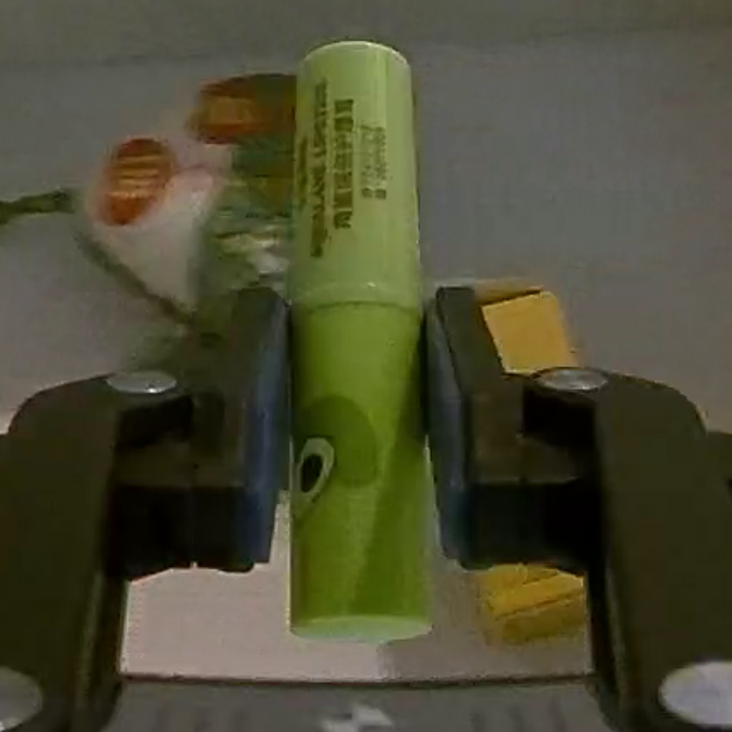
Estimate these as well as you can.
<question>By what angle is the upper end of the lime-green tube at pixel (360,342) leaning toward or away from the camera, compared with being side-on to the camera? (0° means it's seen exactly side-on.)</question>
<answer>26 degrees away</answer>
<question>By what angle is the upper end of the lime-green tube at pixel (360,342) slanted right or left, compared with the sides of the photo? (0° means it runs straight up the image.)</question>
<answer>0 degrees</answer>
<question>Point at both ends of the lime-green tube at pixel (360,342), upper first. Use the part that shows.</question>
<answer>(359,41) and (360,640)</answer>
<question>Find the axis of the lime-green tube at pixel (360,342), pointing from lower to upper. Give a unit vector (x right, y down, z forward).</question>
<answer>x=0.00, y=-0.92, z=0.39</answer>
